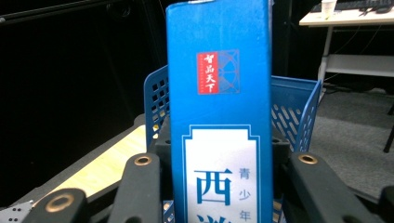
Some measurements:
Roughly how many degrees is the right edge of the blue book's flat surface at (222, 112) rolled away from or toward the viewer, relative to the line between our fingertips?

10° toward the viewer.

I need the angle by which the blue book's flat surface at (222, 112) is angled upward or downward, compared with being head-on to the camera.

6° downward.

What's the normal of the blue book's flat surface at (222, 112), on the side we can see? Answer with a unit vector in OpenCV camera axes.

[-0.17, 0.10, -0.98]

